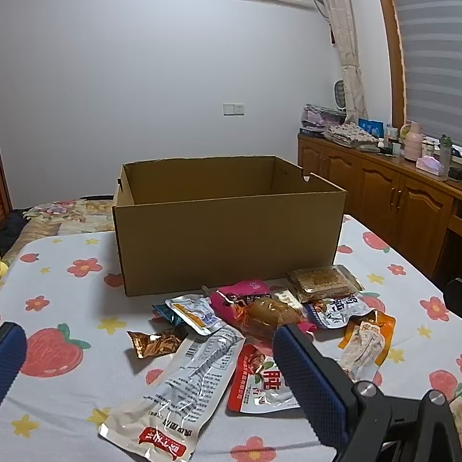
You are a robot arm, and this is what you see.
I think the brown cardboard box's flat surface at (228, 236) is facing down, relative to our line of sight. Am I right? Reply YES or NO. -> YES
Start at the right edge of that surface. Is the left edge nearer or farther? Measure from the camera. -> Nearer
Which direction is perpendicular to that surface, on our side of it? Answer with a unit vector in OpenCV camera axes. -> (0.30, 0.44, -0.84)
